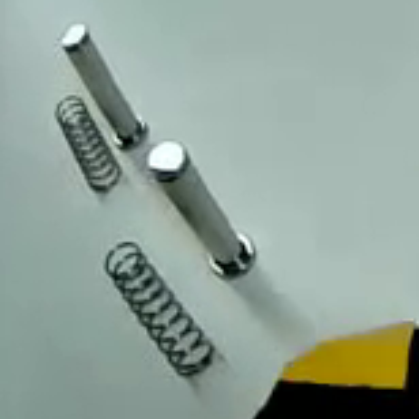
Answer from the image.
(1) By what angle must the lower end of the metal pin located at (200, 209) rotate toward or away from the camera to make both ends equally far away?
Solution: Turn it 52 deg toward the camera
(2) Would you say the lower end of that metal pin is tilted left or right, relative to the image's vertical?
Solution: Right
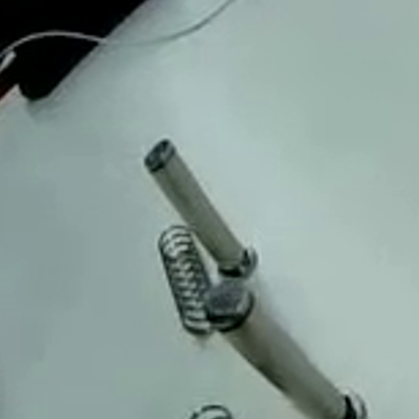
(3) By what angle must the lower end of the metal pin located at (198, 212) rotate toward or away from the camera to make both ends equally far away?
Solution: Turn it 32 deg toward the camera
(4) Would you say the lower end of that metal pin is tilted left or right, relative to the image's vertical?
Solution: Right
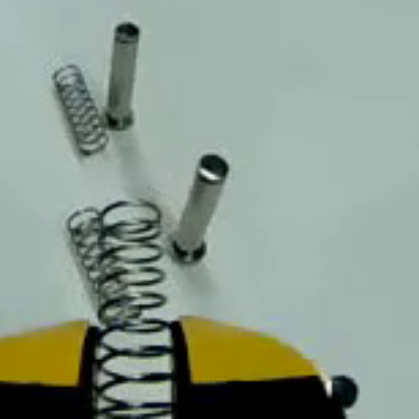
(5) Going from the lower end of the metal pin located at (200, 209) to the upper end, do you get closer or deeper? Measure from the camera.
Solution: Closer
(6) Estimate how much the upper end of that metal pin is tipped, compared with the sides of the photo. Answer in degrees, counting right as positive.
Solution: 18
